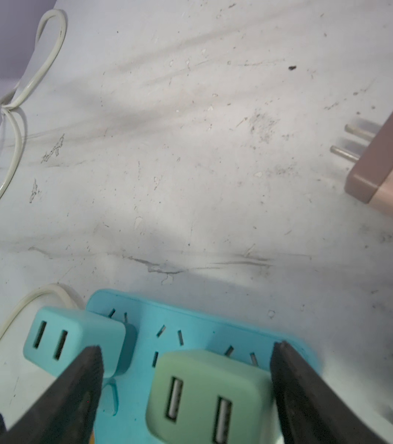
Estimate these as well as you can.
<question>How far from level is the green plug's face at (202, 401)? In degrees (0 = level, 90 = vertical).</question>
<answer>9°</answer>
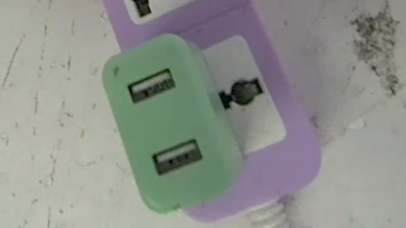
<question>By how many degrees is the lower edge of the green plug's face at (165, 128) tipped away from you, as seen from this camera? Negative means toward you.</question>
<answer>4</answer>
